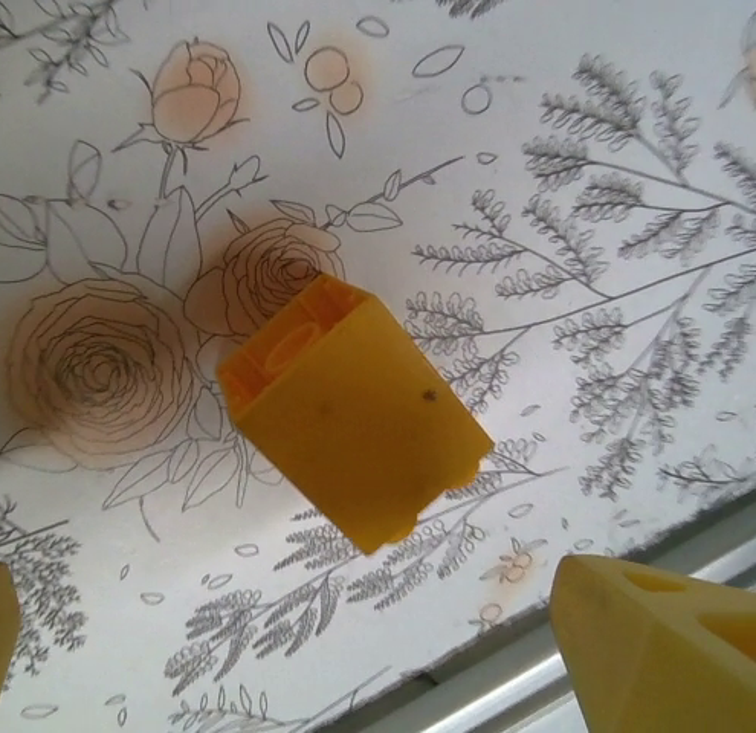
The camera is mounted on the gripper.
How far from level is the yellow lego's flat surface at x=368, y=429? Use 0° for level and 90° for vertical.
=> 7°
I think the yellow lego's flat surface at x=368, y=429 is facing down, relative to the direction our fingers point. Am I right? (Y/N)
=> N
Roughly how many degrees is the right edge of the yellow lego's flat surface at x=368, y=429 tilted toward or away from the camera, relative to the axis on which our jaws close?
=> Away by 5°
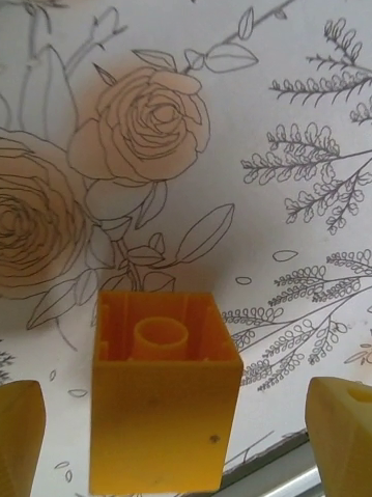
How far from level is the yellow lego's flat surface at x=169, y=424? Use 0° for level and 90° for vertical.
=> 1°
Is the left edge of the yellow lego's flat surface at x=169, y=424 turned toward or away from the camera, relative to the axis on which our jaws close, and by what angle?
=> Toward by 6°
